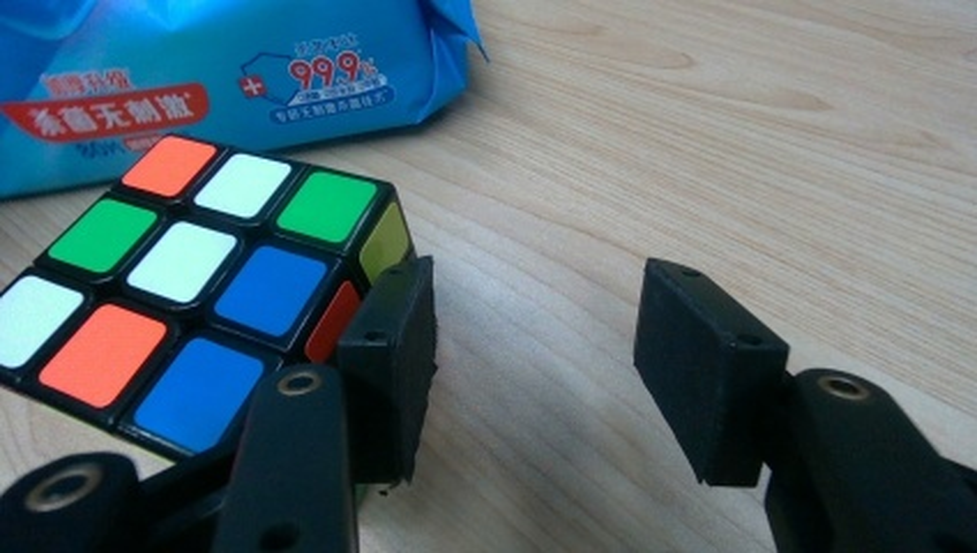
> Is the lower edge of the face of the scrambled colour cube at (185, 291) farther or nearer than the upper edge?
nearer
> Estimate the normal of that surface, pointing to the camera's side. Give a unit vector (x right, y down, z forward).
[-0.07, -0.53, -0.84]
